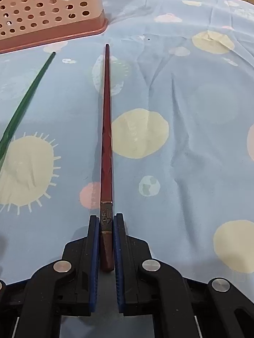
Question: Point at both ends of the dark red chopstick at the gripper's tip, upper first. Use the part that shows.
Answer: (106, 43) and (106, 272)

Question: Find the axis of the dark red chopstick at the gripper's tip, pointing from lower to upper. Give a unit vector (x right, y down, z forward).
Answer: (-0.05, -0.83, 0.56)

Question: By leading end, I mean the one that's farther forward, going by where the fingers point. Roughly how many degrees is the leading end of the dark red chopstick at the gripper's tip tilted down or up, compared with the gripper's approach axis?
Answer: 41° up.

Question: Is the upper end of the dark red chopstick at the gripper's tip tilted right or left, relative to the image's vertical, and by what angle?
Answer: 0°.

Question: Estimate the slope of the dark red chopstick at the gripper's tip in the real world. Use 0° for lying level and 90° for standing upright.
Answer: 2°.

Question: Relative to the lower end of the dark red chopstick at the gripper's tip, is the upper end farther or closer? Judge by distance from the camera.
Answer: Farther.

